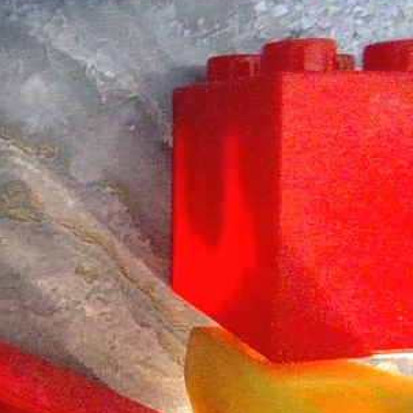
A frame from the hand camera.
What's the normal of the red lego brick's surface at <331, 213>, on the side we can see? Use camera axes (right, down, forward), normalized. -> x=0.42, y=0.15, z=-0.89
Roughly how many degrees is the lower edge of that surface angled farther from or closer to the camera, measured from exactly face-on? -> Farther by 11°.
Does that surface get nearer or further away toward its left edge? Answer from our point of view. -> Nearer.
